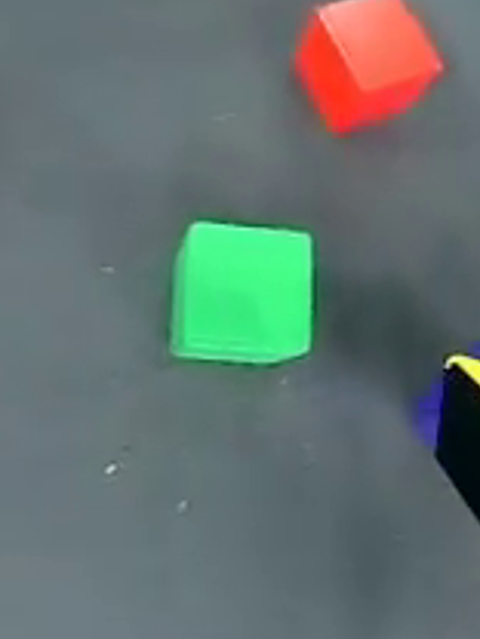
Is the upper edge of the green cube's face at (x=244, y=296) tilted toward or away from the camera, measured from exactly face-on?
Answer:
away
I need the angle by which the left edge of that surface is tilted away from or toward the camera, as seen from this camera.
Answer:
11° toward
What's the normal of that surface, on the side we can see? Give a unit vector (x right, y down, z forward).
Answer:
(0.18, -0.14, -0.97)
